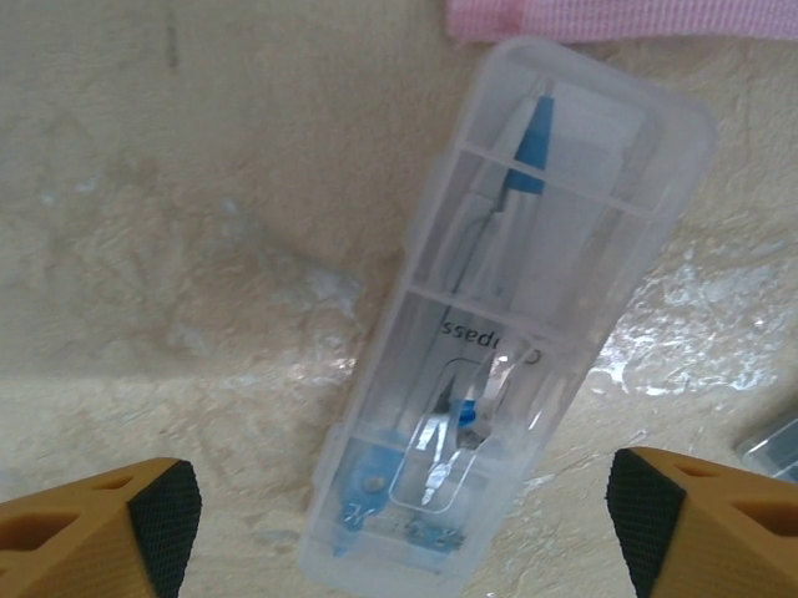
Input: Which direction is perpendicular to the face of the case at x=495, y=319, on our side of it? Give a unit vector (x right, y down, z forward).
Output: [-0.01, 0.36, -0.93]
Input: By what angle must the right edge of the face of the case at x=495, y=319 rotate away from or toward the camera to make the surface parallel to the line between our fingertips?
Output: Turn it 1° away from the camera.
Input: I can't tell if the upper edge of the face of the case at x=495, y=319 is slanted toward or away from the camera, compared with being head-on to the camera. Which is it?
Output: Toward.
